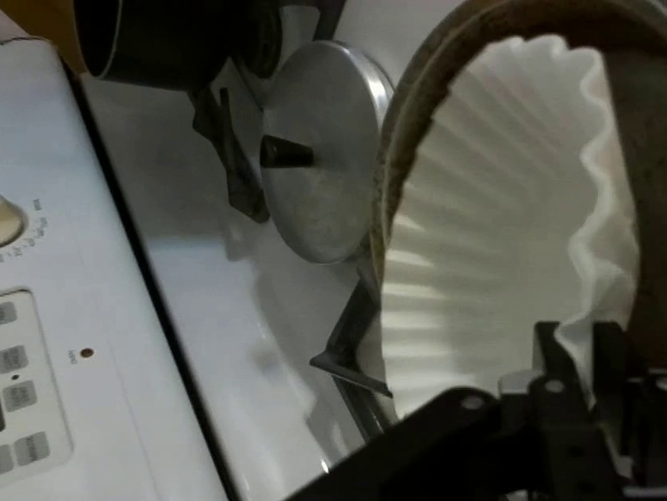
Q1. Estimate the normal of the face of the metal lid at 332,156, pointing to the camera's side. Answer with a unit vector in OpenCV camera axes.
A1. x=-0.80, y=0.05, z=-0.60

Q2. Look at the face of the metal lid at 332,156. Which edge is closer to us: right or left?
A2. The right edge.

